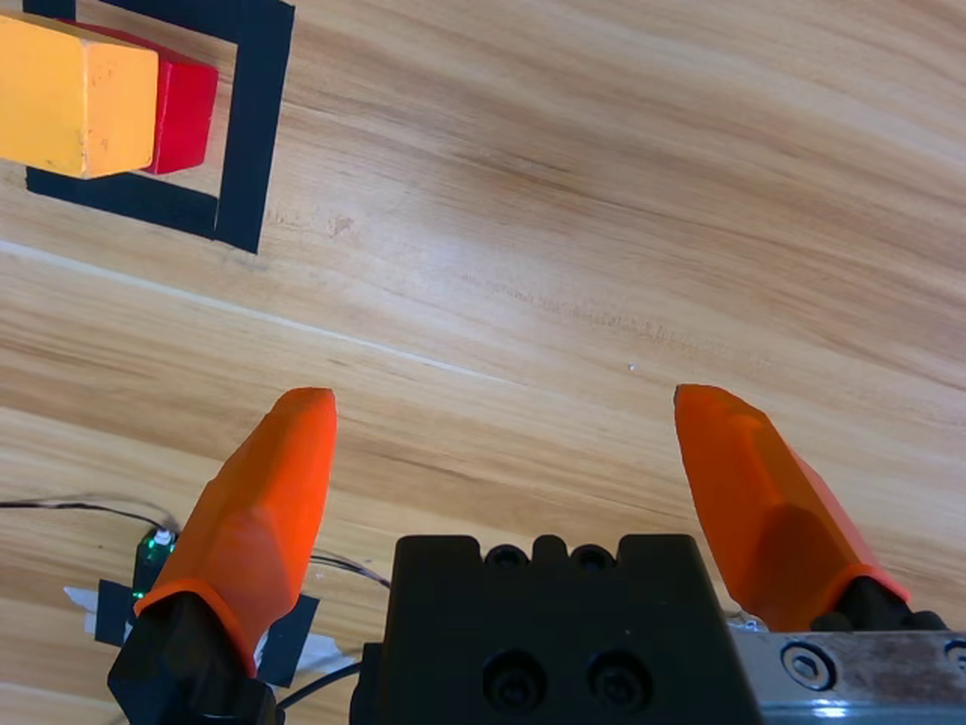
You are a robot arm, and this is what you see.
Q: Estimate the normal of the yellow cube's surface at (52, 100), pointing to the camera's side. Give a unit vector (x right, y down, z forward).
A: x=-0.01, y=0.42, z=-0.91
